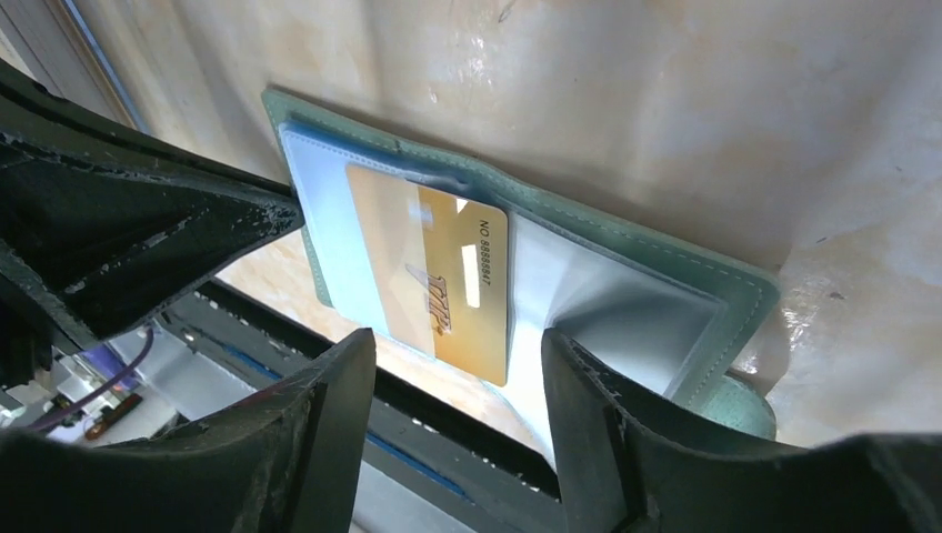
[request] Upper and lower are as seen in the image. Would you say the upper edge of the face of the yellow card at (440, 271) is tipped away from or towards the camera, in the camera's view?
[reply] towards the camera
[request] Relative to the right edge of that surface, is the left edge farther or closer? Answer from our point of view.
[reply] farther
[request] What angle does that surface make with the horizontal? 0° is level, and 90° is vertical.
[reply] 2°
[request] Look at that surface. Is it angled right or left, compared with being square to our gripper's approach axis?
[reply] left
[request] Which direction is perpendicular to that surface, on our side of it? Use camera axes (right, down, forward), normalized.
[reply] [-0.52, 0.58, -0.63]
